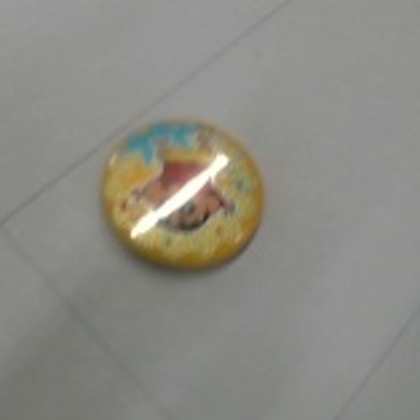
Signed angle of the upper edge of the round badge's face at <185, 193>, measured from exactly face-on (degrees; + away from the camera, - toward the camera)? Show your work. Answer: Normal (right, down, forward): x=0.14, y=-0.38, z=-0.91
Result: 24
